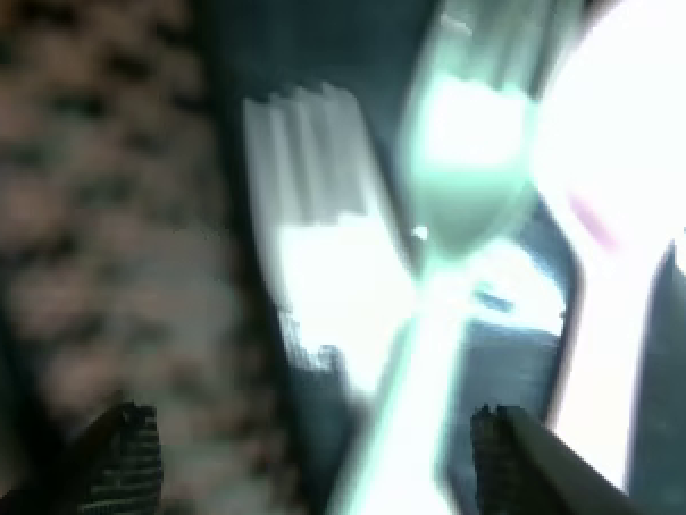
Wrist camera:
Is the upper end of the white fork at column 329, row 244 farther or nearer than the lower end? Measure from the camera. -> nearer
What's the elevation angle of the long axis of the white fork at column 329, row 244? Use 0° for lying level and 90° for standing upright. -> 0 degrees
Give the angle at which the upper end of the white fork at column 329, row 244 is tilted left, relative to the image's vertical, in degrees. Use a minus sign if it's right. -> 15
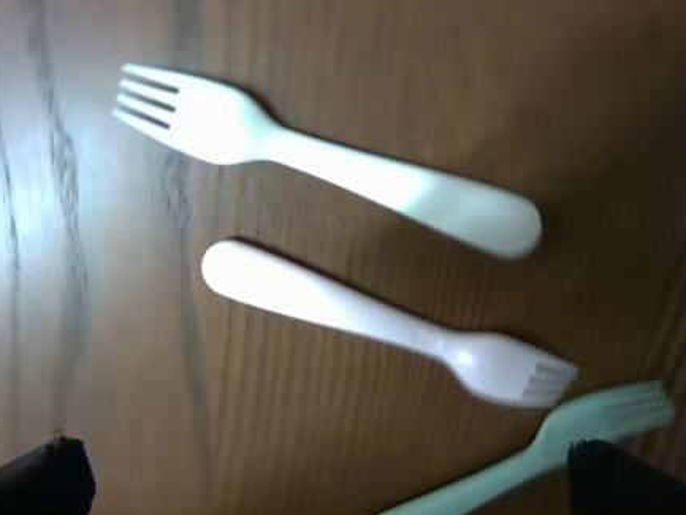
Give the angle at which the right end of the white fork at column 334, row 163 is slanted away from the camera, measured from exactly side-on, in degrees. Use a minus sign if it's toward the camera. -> 5
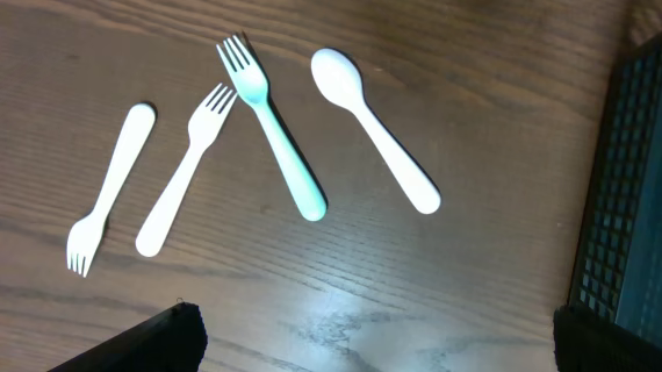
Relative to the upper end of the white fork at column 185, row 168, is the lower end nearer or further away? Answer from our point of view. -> further away
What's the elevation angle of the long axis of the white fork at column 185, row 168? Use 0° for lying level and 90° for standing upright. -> 1 degree
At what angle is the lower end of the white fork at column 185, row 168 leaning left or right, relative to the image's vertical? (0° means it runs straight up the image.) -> left by 26 degrees
